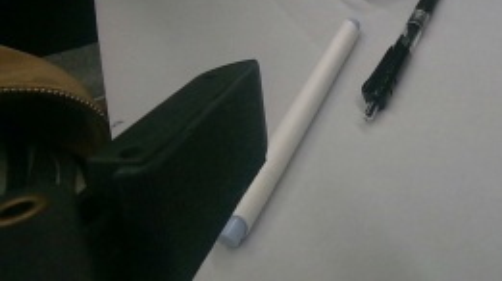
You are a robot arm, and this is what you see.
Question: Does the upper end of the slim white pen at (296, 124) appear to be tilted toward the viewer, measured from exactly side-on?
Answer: no

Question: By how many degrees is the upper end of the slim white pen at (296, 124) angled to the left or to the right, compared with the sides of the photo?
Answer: 29 degrees right

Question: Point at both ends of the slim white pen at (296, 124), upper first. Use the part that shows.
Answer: (354, 19) and (228, 245)

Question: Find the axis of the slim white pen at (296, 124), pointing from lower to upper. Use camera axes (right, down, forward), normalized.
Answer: [0.44, -0.75, 0.50]

